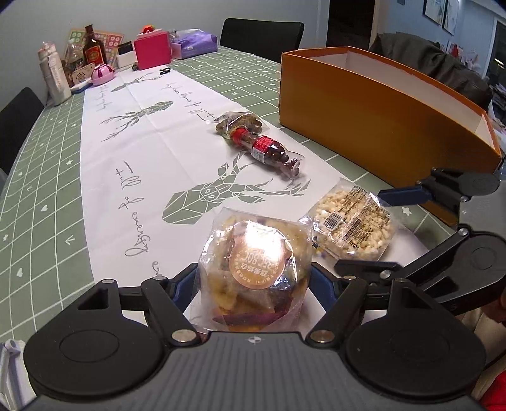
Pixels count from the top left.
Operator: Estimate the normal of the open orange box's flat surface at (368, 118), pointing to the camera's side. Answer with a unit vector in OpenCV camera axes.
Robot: x=-0.71, y=0.53, z=-0.46
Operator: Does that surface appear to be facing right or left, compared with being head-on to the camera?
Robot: Left.
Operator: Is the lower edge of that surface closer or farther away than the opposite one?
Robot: Farther away.
